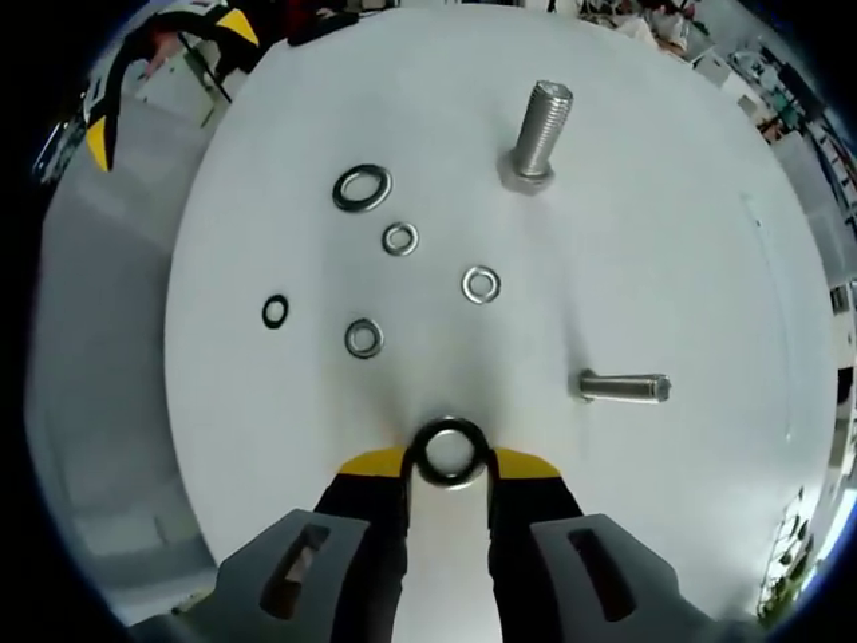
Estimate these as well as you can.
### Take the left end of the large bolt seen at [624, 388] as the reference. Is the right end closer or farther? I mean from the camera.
closer

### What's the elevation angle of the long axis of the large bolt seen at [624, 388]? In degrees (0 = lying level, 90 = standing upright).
89°

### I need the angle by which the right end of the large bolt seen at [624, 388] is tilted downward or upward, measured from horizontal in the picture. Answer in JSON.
{"direction": "down", "degrees": 2}

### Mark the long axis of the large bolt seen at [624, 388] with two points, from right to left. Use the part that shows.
[670, 390] and [578, 386]

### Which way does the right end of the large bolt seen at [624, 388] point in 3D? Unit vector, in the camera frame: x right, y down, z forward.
(-0.05, -0.18, -0.98)

